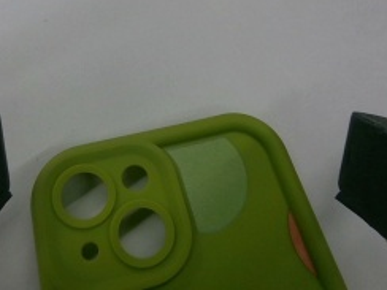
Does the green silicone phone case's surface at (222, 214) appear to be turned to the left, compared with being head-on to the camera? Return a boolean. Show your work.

Normal (right, down, forward): x=0.20, y=-0.31, z=-0.93
Result: False

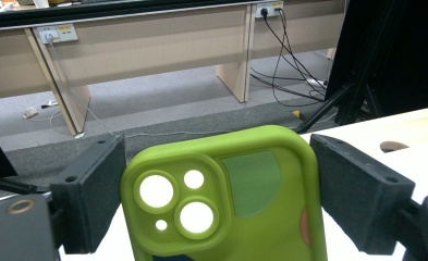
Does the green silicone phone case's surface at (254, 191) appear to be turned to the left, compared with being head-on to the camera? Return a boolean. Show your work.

Normal (right, down, forward): x=0.09, y=0.12, z=-0.99
Result: False

